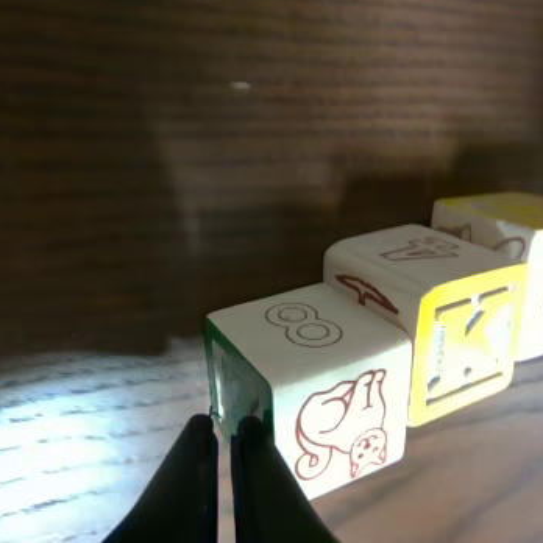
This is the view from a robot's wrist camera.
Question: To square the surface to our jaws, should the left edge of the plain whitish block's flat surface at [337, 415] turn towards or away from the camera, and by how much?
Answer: Turn it away from the camera by 23 deg

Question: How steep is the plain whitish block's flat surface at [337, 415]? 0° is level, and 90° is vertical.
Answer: 2 deg

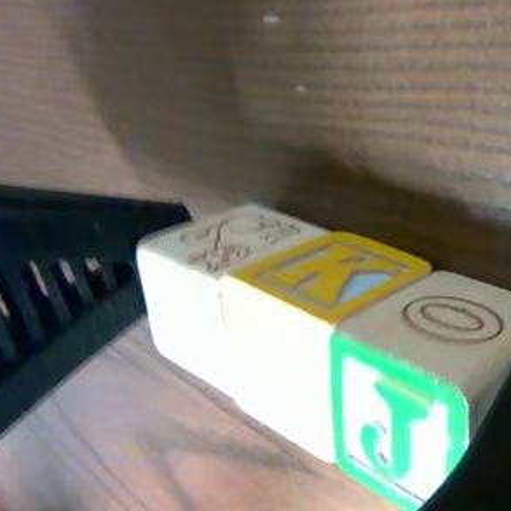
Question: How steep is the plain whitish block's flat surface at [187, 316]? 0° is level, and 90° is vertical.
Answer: 5 deg

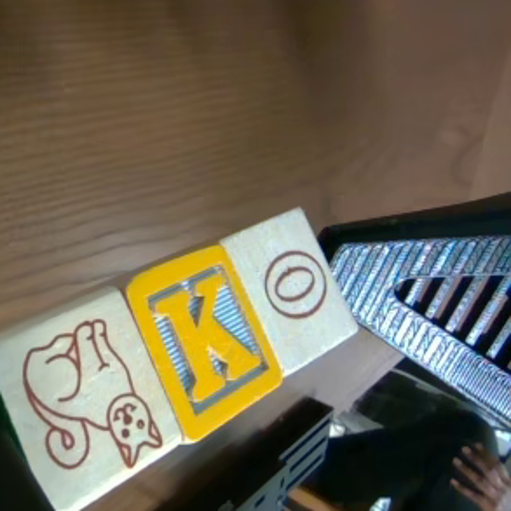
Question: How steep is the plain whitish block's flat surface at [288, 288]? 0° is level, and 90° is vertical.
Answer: 34 deg

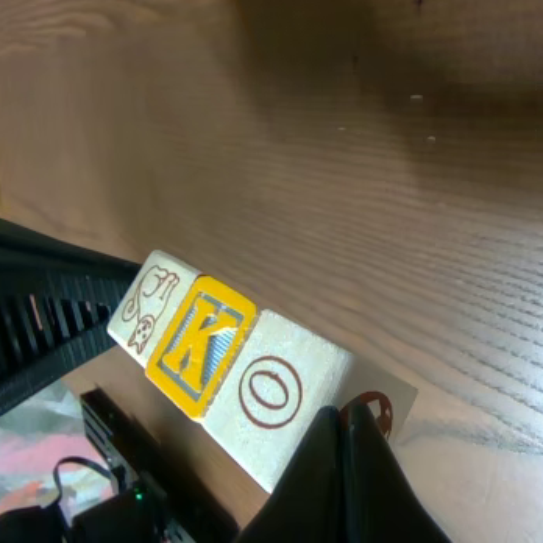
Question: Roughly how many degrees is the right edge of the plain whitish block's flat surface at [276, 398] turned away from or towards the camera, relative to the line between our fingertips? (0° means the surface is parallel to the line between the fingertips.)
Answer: Towards by 31 deg

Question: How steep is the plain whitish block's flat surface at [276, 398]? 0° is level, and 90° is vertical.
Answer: 36 deg

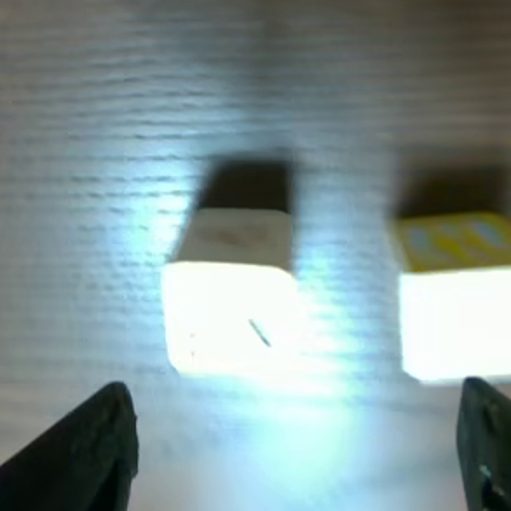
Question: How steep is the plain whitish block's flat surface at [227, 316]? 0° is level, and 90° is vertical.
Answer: 3 deg

